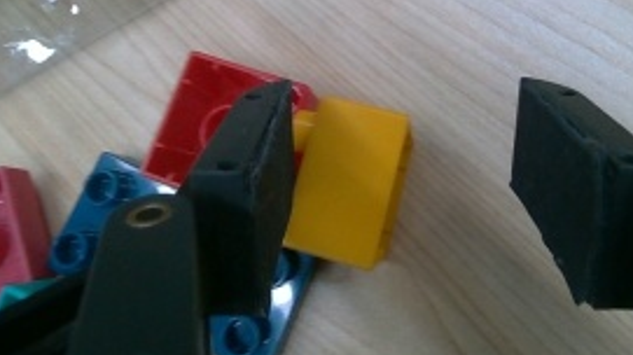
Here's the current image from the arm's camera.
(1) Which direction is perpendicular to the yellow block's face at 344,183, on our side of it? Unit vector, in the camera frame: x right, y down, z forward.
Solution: x=-0.22, y=-0.03, z=-0.98
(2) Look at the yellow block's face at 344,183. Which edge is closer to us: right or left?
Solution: Right.
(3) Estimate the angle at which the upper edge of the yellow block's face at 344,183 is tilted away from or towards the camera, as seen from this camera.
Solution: 1 deg away.
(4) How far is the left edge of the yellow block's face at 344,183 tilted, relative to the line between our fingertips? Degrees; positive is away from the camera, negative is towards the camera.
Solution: 8
